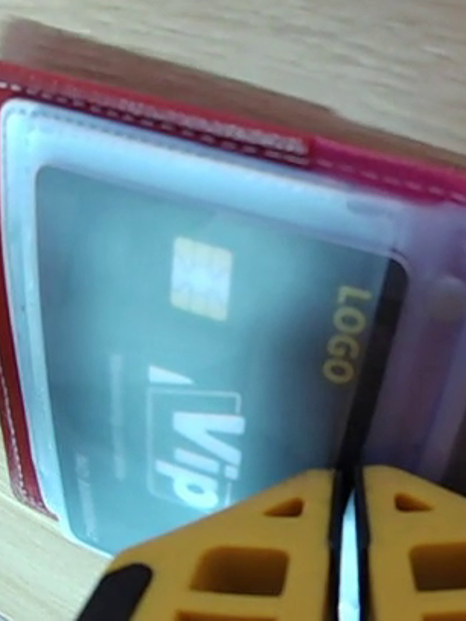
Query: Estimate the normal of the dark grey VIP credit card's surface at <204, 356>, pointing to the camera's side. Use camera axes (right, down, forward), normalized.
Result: (-0.39, 0.47, -0.79)
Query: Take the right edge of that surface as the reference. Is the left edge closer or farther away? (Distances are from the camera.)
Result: Farther away
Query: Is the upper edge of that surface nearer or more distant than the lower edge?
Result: Nearer
